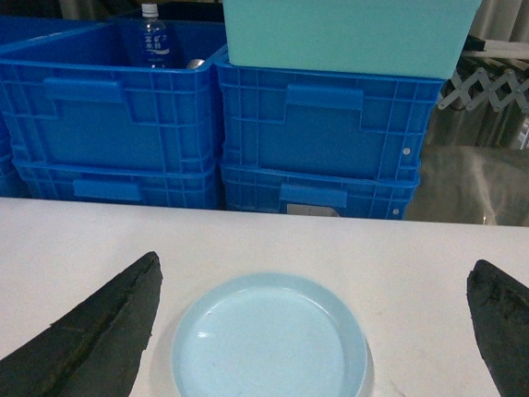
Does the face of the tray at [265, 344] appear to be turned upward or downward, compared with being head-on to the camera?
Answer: Up
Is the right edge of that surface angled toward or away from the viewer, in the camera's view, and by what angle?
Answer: Away by 1 degree
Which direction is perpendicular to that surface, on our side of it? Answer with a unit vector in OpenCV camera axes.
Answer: [0.02, -0.85, -0.53]
